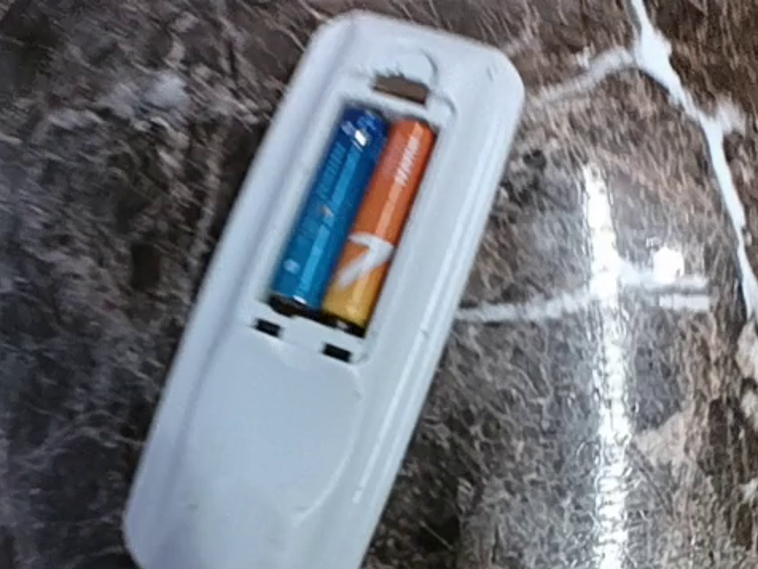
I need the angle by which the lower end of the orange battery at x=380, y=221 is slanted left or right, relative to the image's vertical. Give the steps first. Ends: lower x=339, y=321; upper x=421, y=122
Result: Left by 23°.
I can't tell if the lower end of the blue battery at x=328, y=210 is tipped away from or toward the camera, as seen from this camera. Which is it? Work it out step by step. Ends: lower x=288, y=311; upper x=370, y=110
Axis, upper to lower (right, down, forward): x=-0.34, y=0.91, z=-0.22
Result: Toward the camera.
